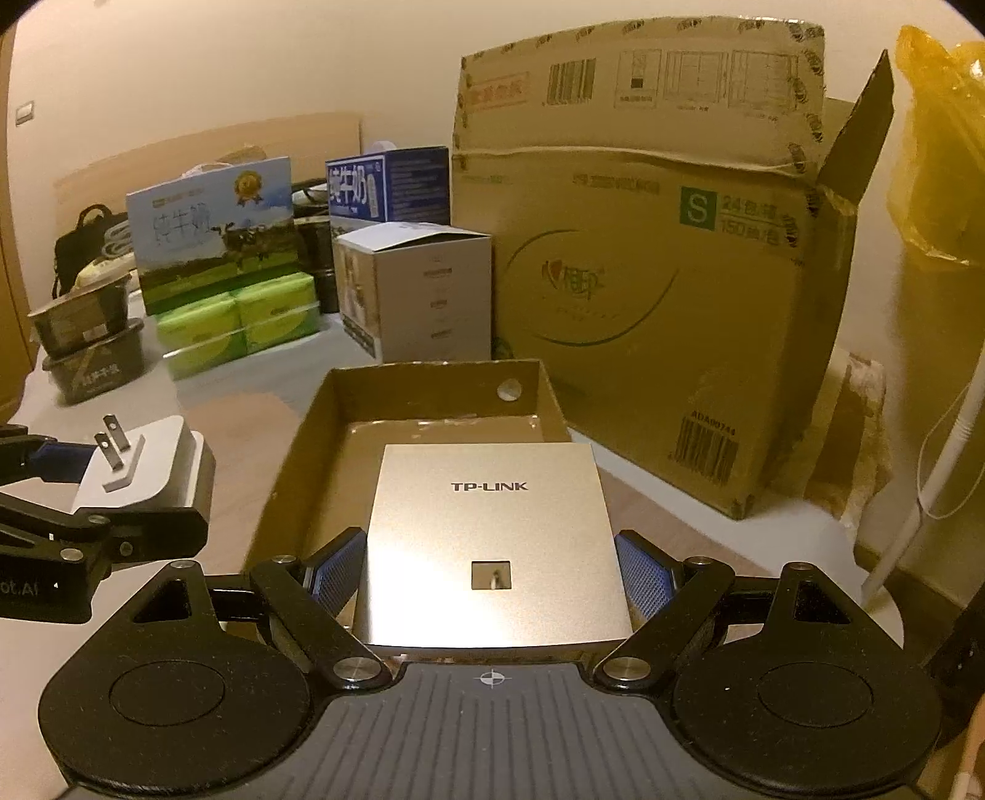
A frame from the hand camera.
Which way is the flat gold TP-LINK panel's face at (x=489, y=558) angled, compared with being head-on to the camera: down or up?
Up.
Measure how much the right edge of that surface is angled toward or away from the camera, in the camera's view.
0°.
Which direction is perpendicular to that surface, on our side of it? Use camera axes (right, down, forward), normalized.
x=0.00, y=-0.78, z=-0.62
